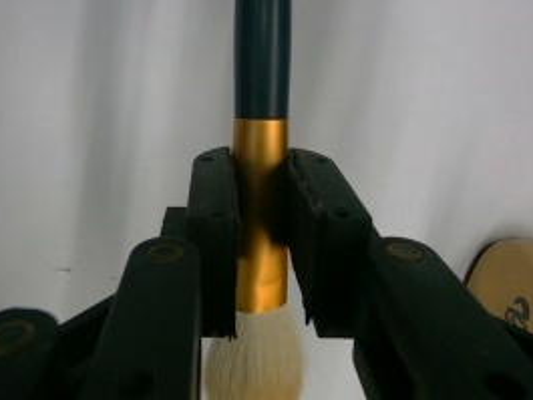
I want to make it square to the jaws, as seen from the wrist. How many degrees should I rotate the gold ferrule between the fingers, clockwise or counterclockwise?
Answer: Turn it CW by 3 degrees
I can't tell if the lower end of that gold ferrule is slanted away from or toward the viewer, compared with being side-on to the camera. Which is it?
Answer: Away
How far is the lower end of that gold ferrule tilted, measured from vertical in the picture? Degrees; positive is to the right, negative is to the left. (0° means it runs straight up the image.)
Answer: 2
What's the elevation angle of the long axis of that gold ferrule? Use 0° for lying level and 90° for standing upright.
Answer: 6 degrees
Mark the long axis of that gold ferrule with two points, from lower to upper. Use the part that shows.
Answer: (265, 312) and (259, 119)
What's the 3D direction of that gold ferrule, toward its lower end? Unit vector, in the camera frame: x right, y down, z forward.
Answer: x=0.02, y=0.98, z=0.20
